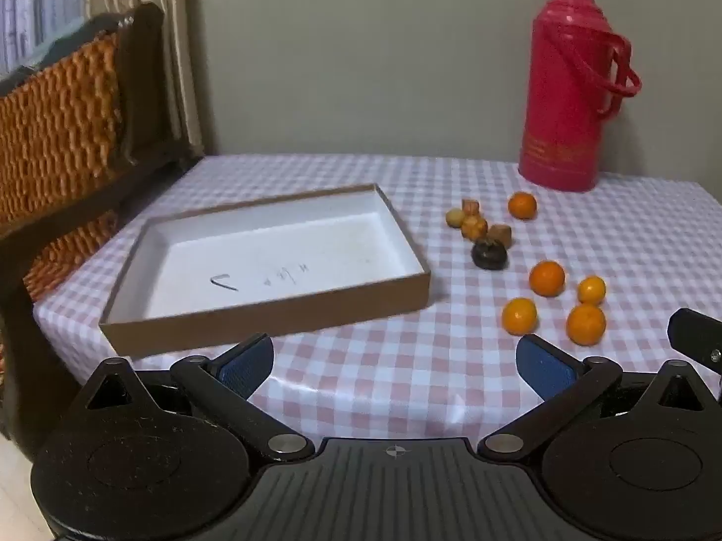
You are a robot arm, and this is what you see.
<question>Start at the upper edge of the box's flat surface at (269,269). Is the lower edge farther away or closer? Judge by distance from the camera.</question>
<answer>Closer.</answer>
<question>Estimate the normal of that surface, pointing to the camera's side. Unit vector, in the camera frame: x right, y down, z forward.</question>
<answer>x=-0.05, y=-0.78, z=-0.62</answer>
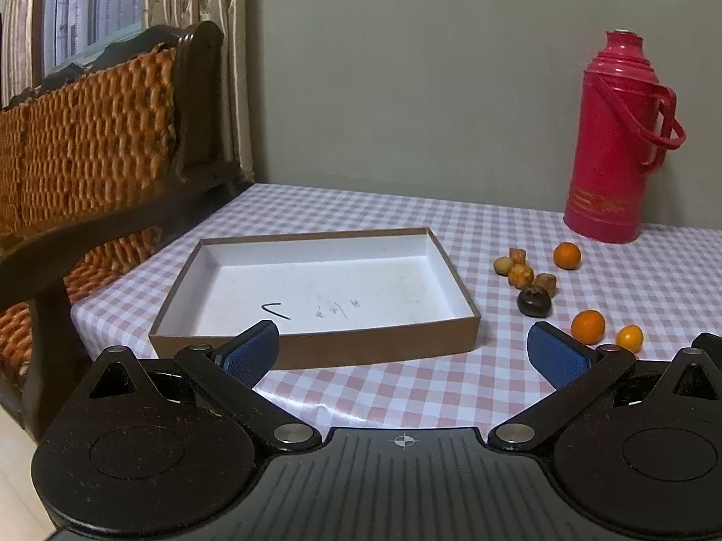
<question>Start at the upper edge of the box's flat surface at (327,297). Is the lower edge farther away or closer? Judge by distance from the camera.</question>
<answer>Closer.</answer>
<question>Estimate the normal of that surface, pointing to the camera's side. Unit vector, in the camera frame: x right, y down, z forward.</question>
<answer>x=-0.02, y=-0.85, z=-0.53</answer>
